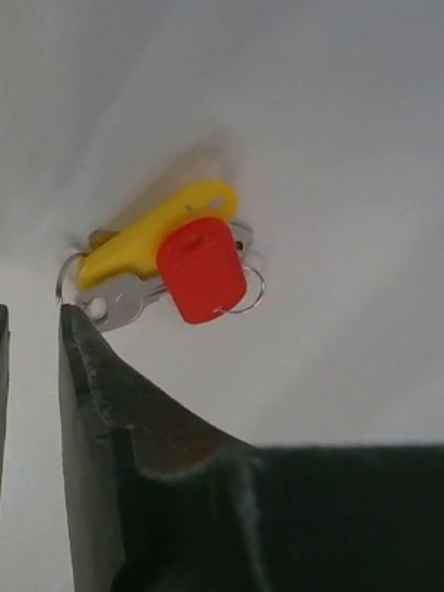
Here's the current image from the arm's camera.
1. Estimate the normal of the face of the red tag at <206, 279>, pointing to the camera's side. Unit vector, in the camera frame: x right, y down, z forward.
x=0.39, y=0.57, z=-0.72
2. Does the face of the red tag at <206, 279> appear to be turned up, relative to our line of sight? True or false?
false
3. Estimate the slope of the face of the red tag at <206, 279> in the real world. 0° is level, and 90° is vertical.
9 degrees
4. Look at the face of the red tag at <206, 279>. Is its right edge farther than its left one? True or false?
true
